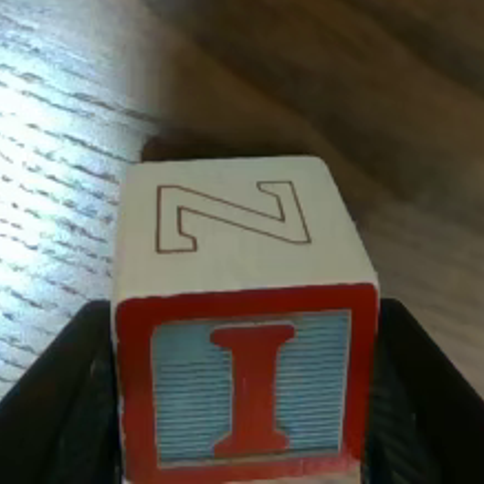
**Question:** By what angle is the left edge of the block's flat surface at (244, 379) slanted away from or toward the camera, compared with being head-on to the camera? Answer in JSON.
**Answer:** {"direction": "toward", "degrees": 9}

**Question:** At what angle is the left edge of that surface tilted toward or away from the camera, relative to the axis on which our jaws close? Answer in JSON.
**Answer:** {"direction": "toward", "degrees": 6}

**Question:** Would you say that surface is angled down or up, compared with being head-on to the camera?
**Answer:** Down

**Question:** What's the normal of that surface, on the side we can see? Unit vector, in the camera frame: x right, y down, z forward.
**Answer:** [0.11, 0.51, -0.86]

